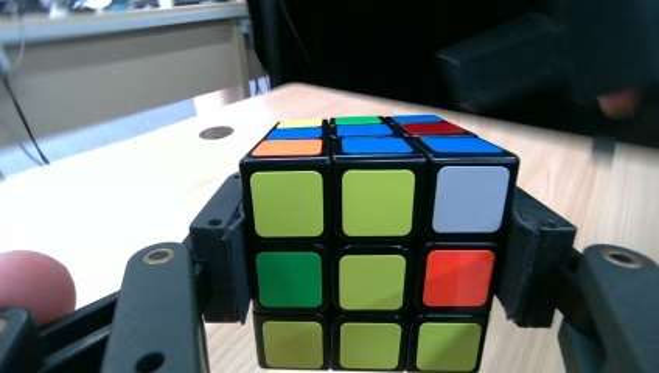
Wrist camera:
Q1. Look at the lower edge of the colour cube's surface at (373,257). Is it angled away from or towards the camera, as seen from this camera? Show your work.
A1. Normal (right, down, forward): (-0.03, 0.27, -0.96)
Result: away

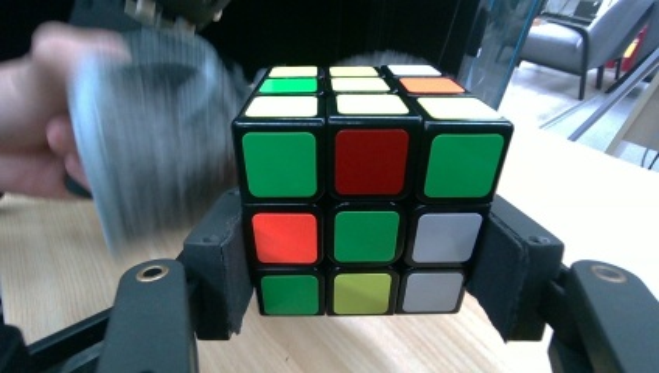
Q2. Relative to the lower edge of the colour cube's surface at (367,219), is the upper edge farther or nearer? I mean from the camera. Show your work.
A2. Normal (right, down, forward): (0.03, 0.48, -0.88)
Result: nearer

